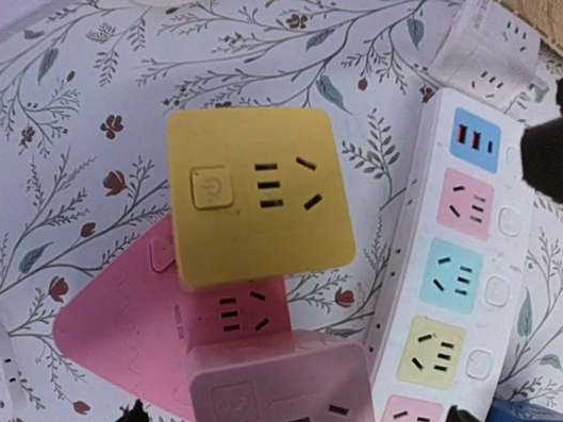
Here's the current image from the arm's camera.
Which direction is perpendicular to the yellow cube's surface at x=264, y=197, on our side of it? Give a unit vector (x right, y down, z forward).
[0.28, -0.25, -0.92]
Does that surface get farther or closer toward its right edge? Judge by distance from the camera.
farther
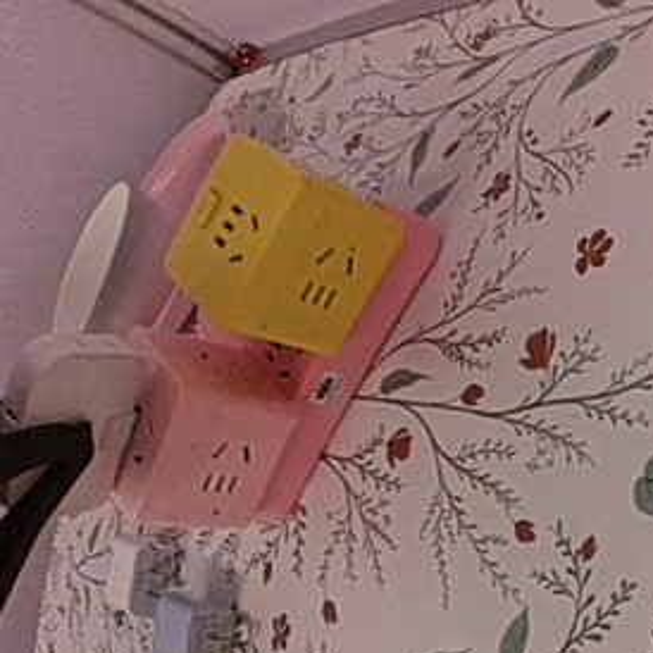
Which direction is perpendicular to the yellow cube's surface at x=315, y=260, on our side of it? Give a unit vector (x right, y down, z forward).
[0.51, 0.46, -0.73]
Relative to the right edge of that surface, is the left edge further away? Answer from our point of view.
no
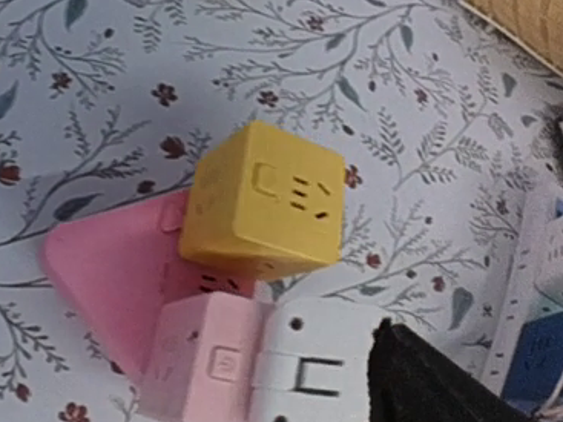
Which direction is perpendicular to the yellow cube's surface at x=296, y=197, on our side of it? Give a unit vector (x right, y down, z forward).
[0.56, -0.24, -0.79]
